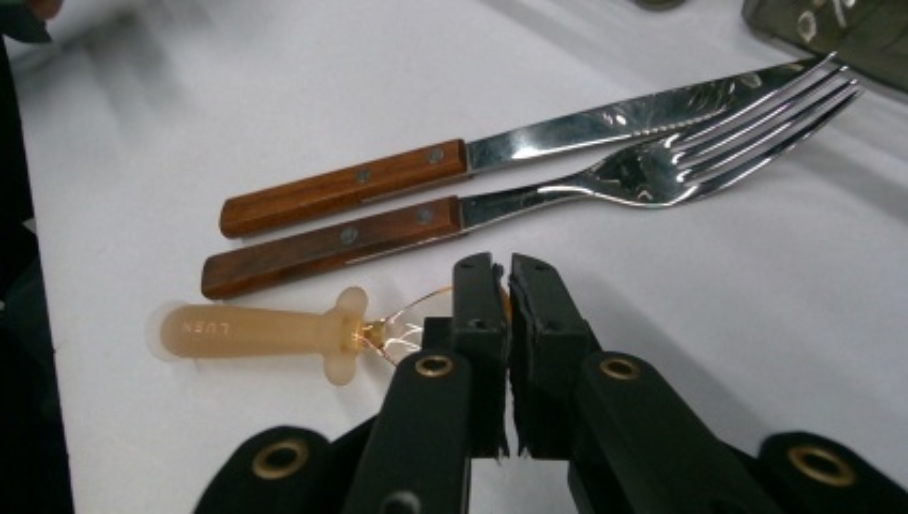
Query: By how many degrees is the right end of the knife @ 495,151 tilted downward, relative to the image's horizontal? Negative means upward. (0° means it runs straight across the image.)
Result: -14
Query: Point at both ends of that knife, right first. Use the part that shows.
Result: 826,70 and 218,220
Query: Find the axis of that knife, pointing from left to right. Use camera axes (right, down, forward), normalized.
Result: (0.96, -0.19, -0.21)
